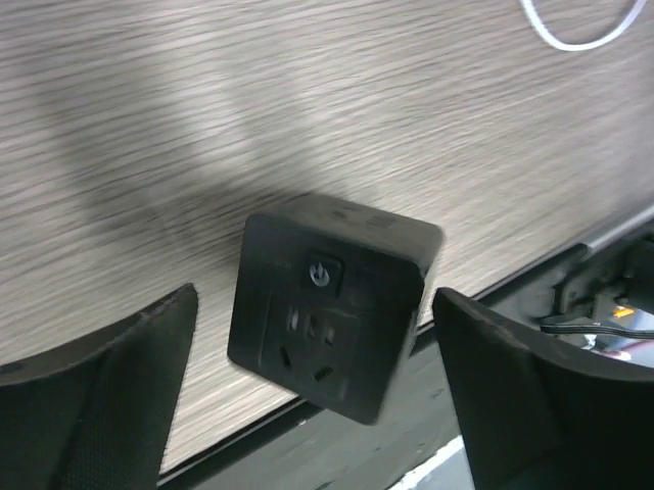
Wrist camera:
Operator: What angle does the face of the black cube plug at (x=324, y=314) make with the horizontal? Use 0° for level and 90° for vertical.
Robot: 47°
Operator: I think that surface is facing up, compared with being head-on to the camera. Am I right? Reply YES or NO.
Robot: NO
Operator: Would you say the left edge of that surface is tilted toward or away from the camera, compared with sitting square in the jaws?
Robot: Away
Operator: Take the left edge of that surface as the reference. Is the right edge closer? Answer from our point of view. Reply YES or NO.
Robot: YES
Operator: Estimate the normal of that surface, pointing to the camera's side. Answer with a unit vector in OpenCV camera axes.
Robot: x=-0.29, y=0.16, z=-0.94
